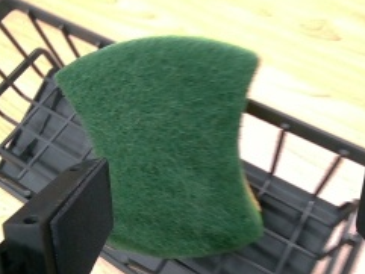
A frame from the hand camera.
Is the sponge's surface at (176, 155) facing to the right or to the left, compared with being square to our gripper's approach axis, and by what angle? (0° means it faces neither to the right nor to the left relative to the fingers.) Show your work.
Normal (right, down, forward): x=-0.10, y=0.34, z=-0.93
Fingers: x=0.07, y=-0.23, z=0.97
Result: 2° left.
